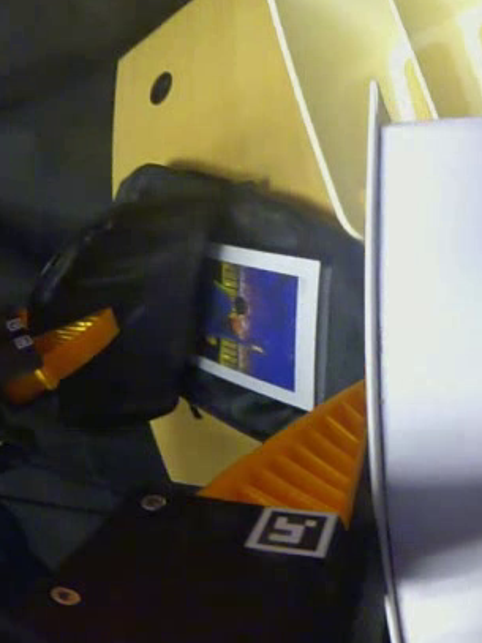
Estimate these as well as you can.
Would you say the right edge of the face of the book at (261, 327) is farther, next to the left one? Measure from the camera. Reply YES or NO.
NO
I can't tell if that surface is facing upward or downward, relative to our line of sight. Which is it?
downward
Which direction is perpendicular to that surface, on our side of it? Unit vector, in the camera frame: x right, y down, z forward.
(-0.70, 0.19, -0.69)
